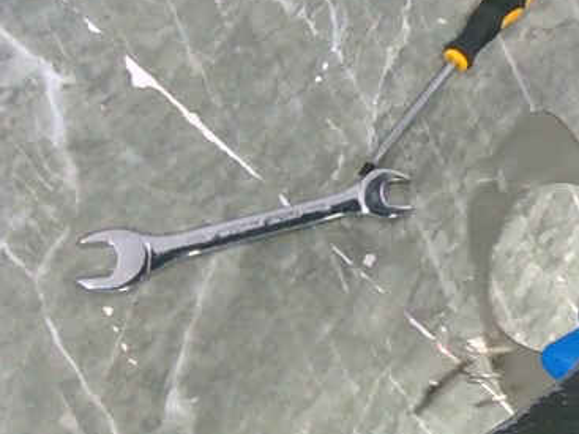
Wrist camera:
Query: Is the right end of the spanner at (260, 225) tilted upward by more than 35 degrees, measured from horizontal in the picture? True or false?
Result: false
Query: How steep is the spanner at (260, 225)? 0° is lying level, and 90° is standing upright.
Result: 0 degrees
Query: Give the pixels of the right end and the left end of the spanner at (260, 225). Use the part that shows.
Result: (411, 188) and (73, 271)
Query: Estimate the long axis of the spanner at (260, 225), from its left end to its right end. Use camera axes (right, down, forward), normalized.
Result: x=0.96, y=-0.28, z=0.01
